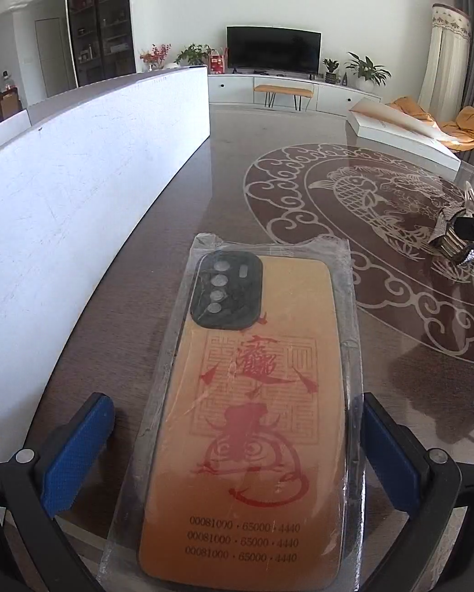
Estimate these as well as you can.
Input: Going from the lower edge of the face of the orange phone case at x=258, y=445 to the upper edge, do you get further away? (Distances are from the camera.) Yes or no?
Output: yes
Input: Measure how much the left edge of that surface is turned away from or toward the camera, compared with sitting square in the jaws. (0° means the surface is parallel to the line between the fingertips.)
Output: away by 3°
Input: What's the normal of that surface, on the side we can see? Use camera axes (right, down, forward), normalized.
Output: x=-0.02, y=-0.69, z=-0.72
